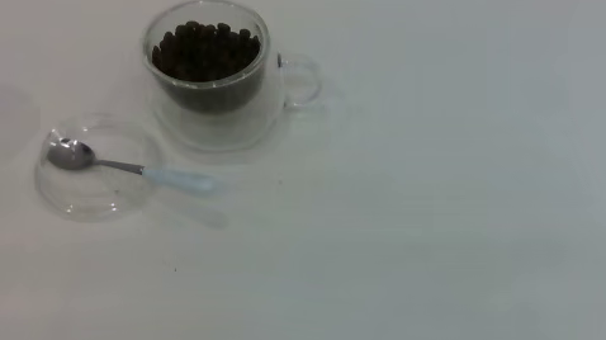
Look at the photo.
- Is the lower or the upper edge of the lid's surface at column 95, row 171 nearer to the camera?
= lower
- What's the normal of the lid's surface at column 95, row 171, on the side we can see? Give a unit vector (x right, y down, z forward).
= [-0.02, -0.61, -0.79]
